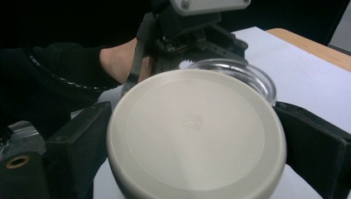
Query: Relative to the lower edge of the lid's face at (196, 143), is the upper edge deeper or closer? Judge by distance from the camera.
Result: Deeper
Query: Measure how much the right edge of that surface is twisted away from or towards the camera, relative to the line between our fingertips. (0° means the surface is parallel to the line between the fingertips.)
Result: Towards the camera by 1°
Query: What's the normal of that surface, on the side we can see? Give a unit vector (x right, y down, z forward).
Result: x=-0.01, y=-0.64, z=-0.77
